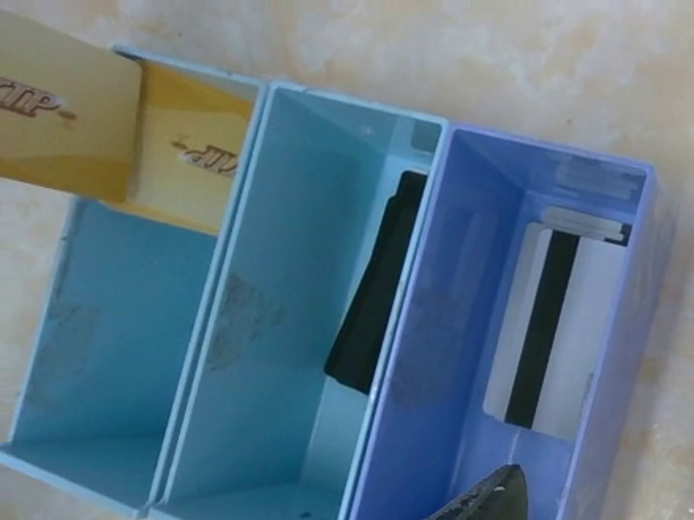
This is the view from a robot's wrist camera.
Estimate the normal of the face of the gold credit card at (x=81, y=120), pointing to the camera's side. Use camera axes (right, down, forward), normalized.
[0.76, 0.16, -0.63]
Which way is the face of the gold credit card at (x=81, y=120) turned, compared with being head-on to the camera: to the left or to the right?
Right.
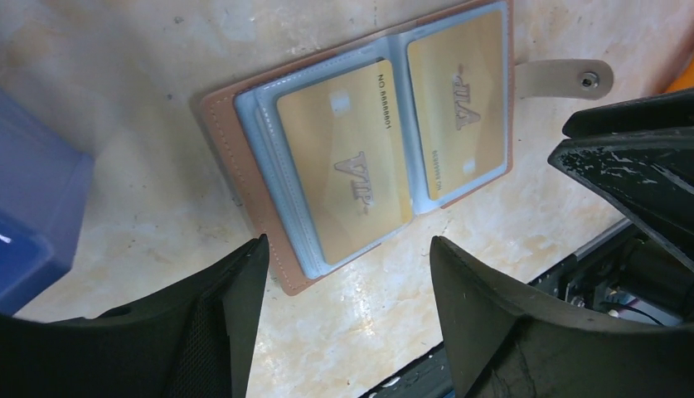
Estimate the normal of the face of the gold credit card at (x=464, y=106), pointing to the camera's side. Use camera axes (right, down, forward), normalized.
[0.46, 0.37, -0.81]
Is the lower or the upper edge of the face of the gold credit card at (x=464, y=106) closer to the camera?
Upper.
